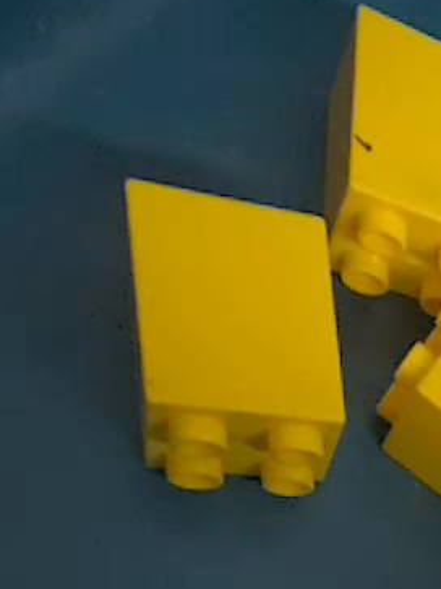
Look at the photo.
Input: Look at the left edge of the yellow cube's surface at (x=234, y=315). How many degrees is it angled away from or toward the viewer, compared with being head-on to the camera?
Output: Toward the viewer by 6°
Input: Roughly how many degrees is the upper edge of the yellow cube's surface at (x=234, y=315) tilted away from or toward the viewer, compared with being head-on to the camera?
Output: Away from the viewer by 25°
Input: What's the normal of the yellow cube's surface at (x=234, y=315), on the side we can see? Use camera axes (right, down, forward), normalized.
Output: x=0.09, y=-0.44, z=-0.89
